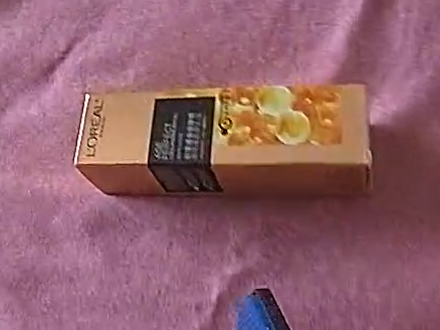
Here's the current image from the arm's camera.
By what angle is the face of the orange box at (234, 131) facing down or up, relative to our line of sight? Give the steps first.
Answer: Normal (right, down, forward): x=-0.20, y=-0.35, z=-0.92
Result: Up by 24 deg.
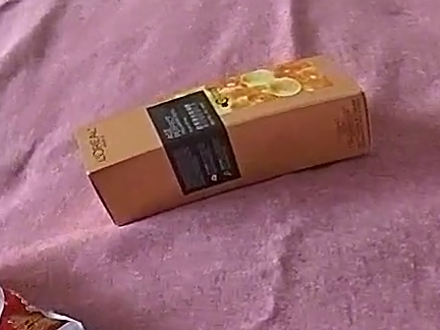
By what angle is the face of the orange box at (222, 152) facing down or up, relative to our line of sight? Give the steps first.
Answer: Normal (right, down, forward): x=0.26, y=0.54, z=-0.80
Result: Down by 33 deg.
